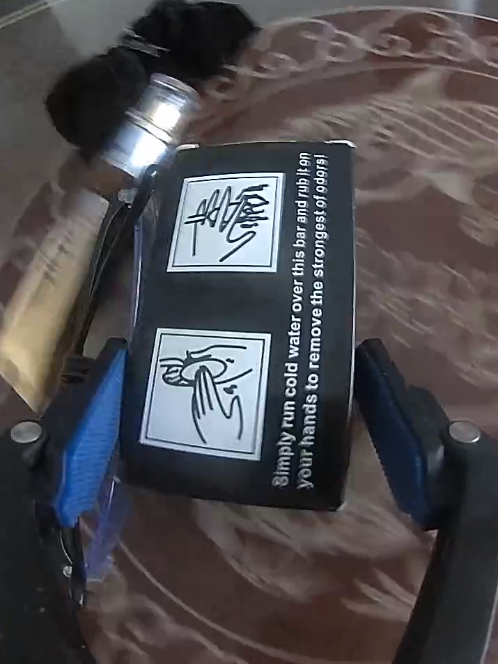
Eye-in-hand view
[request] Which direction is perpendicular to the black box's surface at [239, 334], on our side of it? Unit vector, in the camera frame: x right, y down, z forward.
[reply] x=-0.15, y=-0.17, z=-0.97
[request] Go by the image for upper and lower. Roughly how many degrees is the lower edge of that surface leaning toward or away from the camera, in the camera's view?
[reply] 10 degrees toward
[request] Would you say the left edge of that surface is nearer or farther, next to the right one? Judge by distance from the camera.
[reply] Farther
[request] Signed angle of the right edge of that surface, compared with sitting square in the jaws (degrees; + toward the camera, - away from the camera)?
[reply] 10
